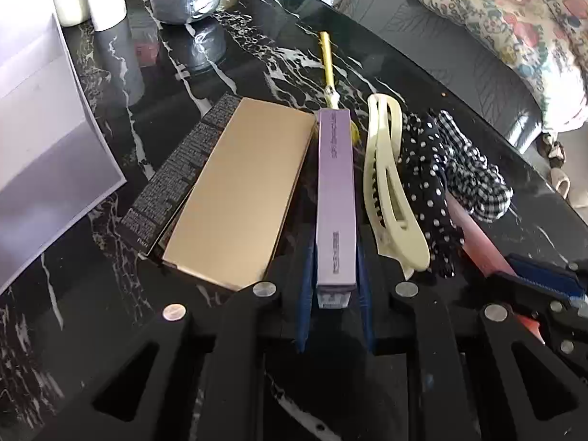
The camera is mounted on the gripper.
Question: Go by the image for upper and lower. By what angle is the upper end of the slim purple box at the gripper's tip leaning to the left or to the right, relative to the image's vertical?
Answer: 1 degree left

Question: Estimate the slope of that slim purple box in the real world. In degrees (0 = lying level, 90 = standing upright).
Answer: 0 degrees

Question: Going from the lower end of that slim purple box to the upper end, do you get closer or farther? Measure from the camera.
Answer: farther

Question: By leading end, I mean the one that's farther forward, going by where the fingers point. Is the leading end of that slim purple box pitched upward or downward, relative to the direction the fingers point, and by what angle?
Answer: 38 degrees up

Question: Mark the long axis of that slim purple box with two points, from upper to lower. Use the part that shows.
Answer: column 333, row 108 and column 338, row 308

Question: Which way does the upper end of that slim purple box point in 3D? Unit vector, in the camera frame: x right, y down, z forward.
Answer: [0.05, -0.91, 0.41]

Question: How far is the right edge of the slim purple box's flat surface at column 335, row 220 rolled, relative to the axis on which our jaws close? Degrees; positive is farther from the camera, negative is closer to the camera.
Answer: 3

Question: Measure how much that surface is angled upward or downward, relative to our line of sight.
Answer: 25 degrees up

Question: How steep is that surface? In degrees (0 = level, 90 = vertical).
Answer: 6 degrees

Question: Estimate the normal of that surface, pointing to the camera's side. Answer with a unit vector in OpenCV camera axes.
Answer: [-0.04, -0.42, -0.91]

